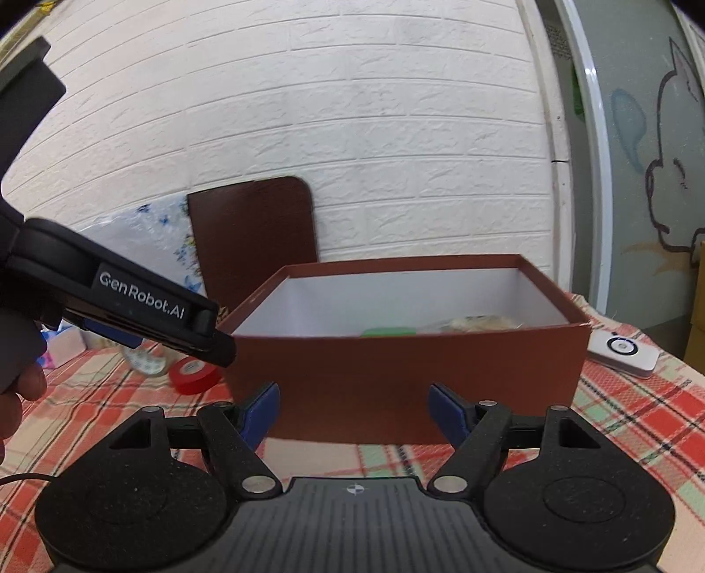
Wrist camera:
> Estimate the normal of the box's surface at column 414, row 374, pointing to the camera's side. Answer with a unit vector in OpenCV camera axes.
(-0.14, 0.38, -0.91)
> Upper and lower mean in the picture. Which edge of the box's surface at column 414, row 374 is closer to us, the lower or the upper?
Upper
